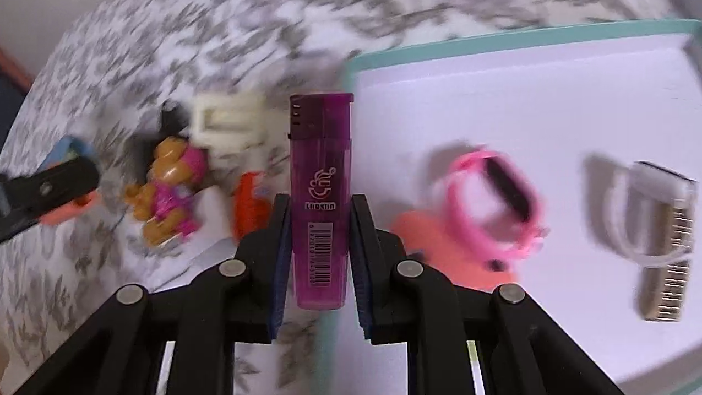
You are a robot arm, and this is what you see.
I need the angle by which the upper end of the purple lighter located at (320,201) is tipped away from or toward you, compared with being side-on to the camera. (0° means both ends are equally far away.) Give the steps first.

Ends: upper (322,93); lower (317,309)
Axis, lower to upper (right, down, forward): [0.04, -0.95, -0.31]
Result: 21° toward

